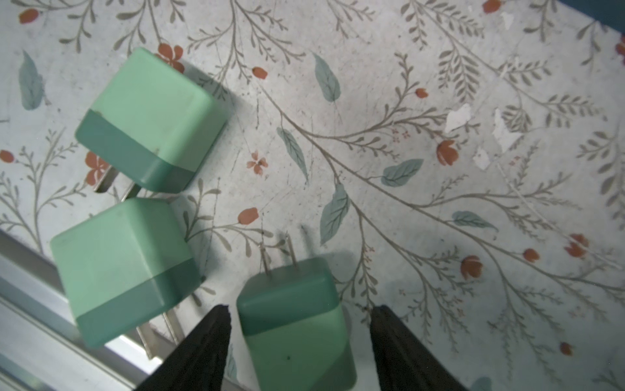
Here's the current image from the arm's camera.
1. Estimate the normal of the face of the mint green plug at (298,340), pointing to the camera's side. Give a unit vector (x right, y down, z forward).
x=0.06, y=0.02, z=-1.00
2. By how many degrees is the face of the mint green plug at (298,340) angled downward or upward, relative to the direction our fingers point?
26 deg upward
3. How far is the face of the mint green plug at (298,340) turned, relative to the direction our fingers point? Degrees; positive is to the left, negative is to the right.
-2
